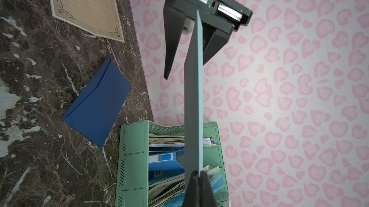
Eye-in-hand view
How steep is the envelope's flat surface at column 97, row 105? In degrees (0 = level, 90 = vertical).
0°.

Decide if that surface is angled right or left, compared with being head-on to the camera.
Right.

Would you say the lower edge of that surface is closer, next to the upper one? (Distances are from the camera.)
Yes.

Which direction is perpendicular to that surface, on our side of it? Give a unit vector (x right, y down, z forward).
x=0.95, y=-0.18, z=-0.24

